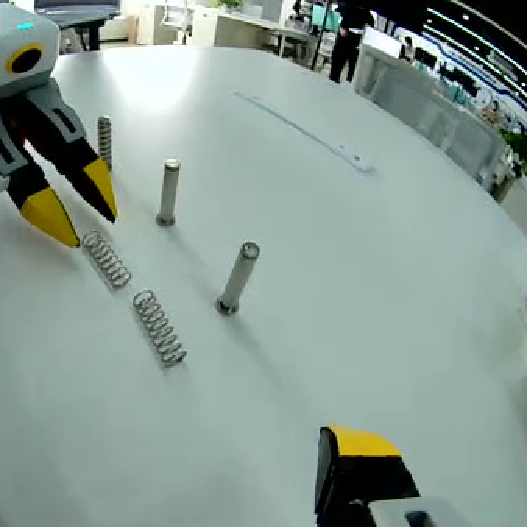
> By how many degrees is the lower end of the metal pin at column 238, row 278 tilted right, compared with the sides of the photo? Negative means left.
-22
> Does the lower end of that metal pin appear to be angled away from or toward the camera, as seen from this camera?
Away
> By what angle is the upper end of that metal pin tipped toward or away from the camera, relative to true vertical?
Away by 1 degree
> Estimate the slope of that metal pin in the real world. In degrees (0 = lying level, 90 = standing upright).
89 degrees
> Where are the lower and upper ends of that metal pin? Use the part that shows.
column 223, row 314 and column 252, row 242
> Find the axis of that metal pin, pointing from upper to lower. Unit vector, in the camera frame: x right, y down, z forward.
[-0.32, 0.68, 0.66]
